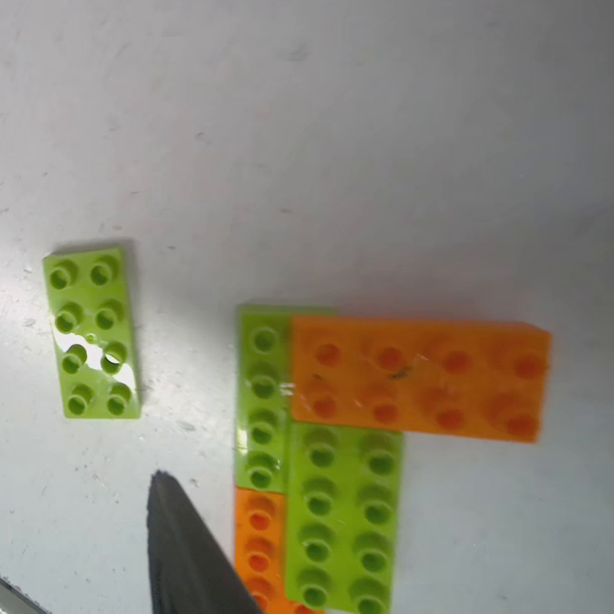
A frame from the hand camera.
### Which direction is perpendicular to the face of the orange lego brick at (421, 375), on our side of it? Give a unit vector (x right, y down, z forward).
[0.37, 0.23, -0.90]

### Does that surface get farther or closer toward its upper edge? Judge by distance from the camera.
closer

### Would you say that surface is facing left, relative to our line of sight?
no

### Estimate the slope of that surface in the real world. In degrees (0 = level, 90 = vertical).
5°

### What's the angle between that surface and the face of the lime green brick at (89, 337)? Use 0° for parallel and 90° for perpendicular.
6°

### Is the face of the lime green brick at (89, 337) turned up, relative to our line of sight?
no

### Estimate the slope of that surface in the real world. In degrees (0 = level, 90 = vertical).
1°

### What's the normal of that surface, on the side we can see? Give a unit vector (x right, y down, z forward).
[0.27, 0.29, -0.92]

